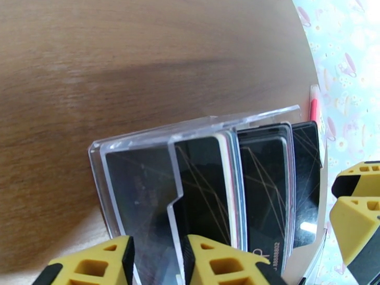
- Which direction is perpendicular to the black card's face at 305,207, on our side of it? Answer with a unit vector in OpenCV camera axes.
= (-0.01, 0.11, -0.99)
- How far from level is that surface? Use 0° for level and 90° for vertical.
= 43 degrees
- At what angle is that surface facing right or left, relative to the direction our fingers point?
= 9 degrees left
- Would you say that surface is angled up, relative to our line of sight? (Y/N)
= N
